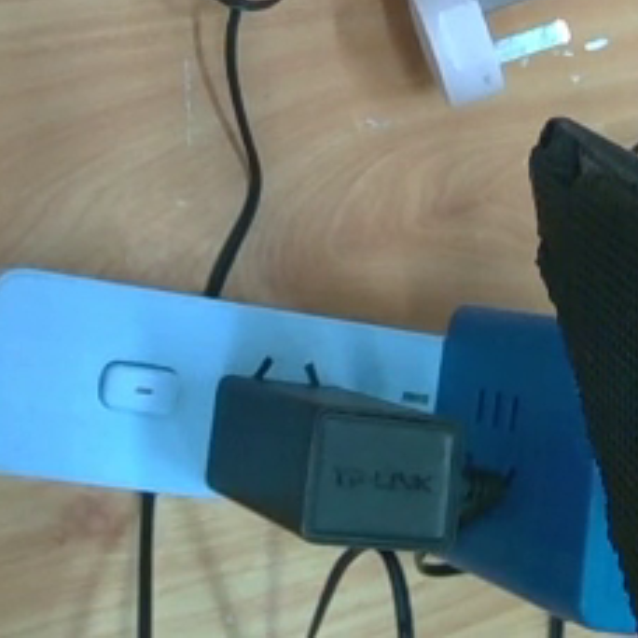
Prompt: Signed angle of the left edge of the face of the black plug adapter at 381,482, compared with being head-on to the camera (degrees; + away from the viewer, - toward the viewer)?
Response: -29

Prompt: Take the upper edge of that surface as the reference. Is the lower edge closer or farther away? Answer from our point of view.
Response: Farther away.

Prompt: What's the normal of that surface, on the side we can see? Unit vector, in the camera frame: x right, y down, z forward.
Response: [0.43, 0.09, -0.90]

